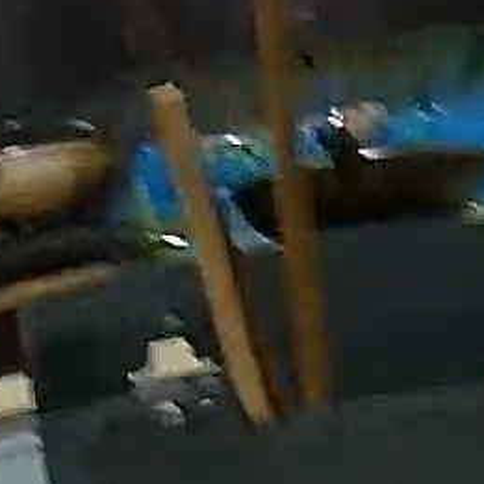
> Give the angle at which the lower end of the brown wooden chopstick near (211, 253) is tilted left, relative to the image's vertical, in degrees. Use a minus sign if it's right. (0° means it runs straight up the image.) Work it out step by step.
Ends: lower (263, 425); upper (164, 83)
Result: -16
